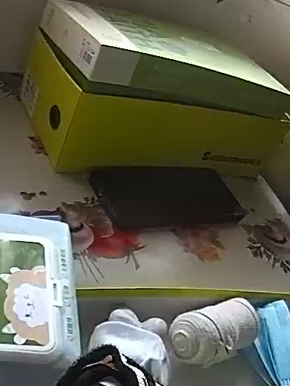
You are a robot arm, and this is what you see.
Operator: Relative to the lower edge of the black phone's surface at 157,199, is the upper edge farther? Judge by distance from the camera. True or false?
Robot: true
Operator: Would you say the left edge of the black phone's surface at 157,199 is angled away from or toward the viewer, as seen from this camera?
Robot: toward
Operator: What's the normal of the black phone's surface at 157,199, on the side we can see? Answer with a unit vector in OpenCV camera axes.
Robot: (0.35, -0.71, -0.61)
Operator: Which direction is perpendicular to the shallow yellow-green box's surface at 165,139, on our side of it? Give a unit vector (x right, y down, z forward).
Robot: (0.38, 0.71, -0.59)
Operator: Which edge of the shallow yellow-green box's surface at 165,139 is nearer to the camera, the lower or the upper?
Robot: upper
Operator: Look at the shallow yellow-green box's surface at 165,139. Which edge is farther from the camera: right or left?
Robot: right
